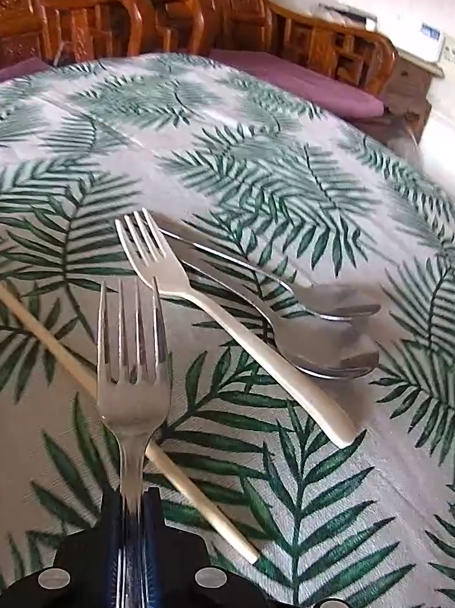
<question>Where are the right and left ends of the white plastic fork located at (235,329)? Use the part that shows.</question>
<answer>(352,441) and (109,228)</answer>
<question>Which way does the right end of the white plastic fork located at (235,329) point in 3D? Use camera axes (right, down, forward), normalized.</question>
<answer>[0.70, 0.58, -0.41]</answer>
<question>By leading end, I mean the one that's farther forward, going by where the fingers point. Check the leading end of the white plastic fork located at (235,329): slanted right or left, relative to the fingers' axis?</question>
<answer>Left</answer>
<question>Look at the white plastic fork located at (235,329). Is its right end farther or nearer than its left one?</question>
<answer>Nearer</answer>
